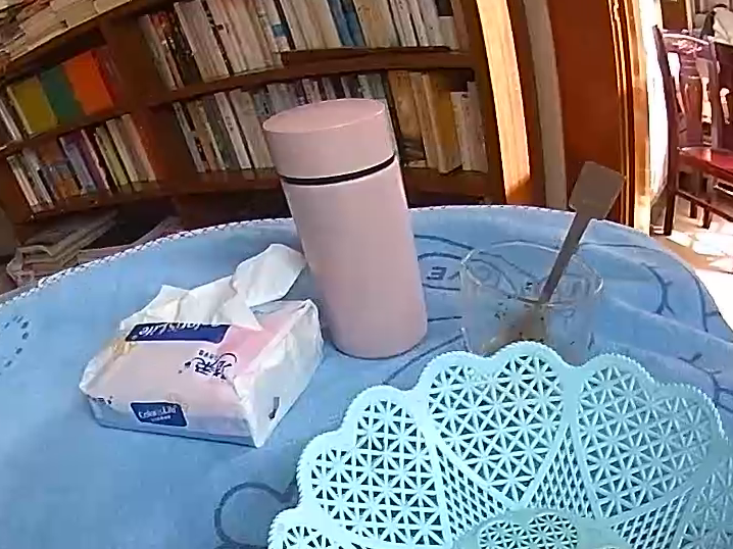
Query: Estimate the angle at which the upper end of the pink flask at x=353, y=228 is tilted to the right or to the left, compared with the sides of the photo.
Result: Left by 15 degrees
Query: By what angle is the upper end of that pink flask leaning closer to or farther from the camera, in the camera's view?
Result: Closer by 28 degrees
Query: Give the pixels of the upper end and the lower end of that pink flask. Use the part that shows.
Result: x=317, y=102 and x=385, y=358
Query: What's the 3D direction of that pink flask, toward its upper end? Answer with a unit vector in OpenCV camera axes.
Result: (-0.18, -0.84, -0.52)
